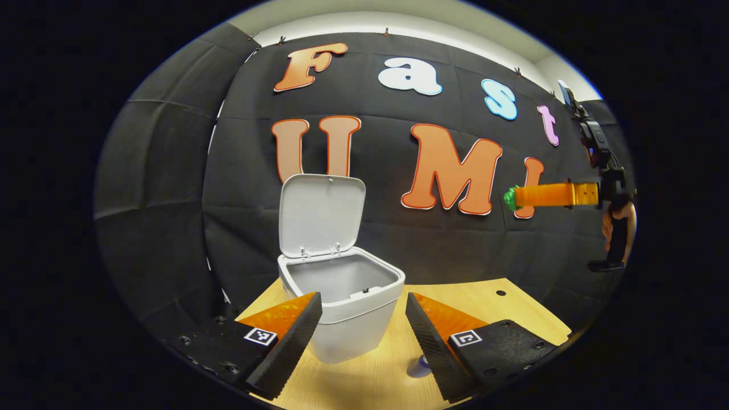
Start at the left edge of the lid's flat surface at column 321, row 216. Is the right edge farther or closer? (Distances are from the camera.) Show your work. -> Normal (right, down, forward): (0.61, 0.31, -0.73)
Result: farther
